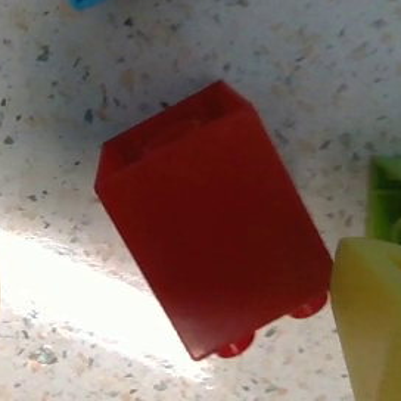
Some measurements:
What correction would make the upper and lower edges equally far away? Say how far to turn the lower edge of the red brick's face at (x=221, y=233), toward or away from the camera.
Turn it toward the camera by 22 degrees.

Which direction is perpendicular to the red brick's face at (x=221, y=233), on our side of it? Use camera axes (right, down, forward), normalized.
(0.10, 0.33, -0.94)

